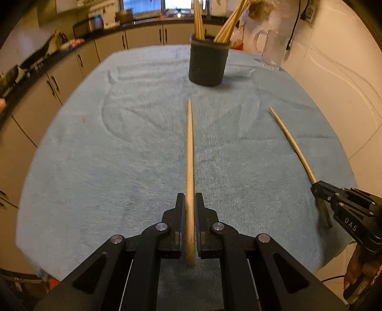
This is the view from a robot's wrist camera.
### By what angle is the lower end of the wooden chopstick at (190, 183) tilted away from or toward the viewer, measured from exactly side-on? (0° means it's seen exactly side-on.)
Toward by 44 degrees.

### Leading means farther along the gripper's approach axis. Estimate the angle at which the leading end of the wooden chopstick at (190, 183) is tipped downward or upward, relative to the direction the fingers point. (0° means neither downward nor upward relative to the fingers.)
Up by 35 degrees.

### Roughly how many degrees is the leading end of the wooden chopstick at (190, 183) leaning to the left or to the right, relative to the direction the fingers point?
0 degrees.

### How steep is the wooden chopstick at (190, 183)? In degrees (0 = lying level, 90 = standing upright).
8 degrees.

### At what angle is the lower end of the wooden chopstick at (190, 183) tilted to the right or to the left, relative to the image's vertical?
0 degrees.

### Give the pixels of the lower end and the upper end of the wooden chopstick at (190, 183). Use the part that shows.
(190, 266) and (190, 98)

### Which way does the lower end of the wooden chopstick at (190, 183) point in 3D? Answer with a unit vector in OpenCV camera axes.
x=0.00, y=0.76, z=-0.66

